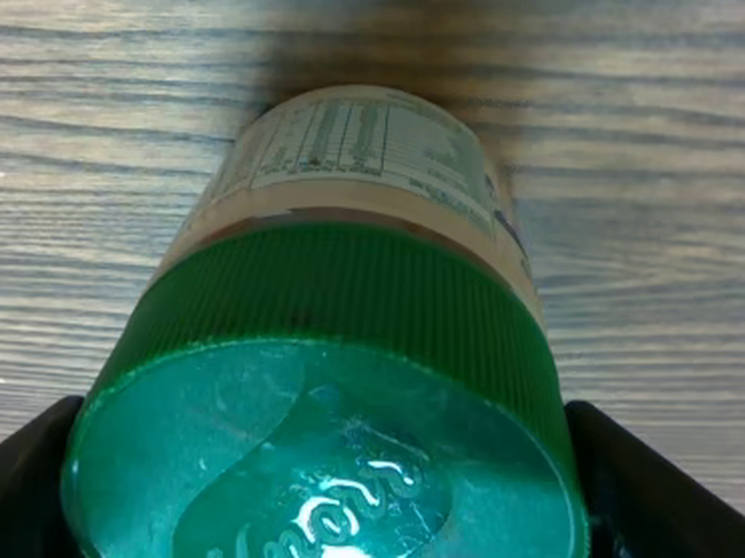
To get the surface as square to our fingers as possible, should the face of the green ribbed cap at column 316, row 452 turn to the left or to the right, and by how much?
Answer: turn it right by 4 degrees
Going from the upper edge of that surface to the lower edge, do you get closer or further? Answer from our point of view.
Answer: further
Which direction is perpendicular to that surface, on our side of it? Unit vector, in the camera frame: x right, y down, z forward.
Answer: x=-0.02, y=0.49, z=-0.87
